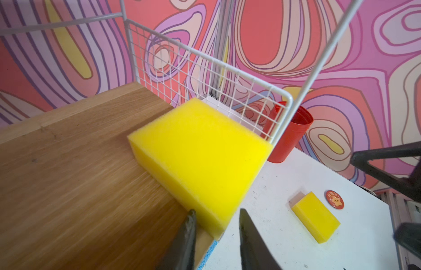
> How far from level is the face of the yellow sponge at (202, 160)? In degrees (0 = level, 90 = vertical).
1°
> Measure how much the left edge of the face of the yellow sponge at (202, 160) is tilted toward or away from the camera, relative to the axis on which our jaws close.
8° toward
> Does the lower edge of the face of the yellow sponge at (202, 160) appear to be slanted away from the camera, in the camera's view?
no
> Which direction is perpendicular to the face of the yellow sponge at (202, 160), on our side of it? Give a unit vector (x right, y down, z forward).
x=0.12, y=-0.69, z=-0.72
